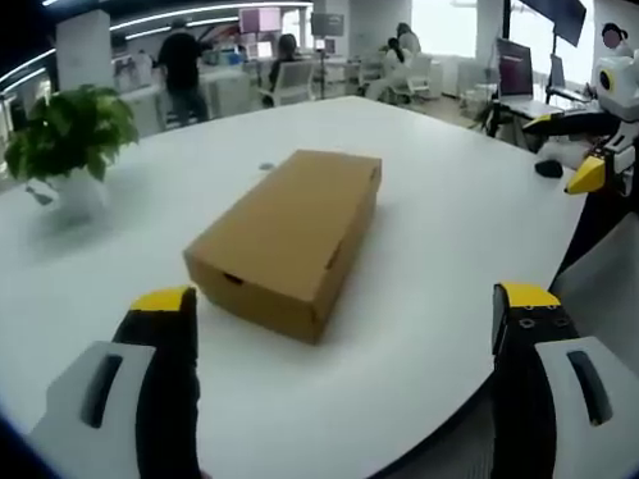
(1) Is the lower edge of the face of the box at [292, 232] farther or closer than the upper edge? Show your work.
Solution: Normal (right, down, forward): (-0.05, -0.75, -0.66)
Result: Closer.
